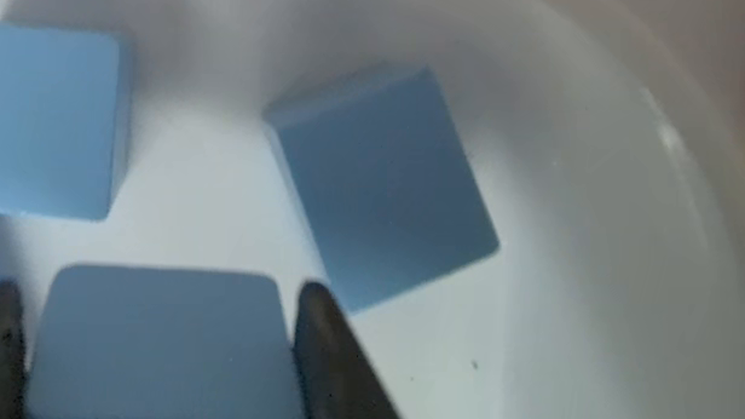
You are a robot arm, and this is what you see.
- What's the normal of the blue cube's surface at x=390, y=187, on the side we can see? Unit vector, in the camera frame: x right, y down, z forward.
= x=0.20, y=0.19, z=-0.96
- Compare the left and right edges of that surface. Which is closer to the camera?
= The left edge.
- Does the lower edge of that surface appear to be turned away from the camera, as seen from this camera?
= Yes.
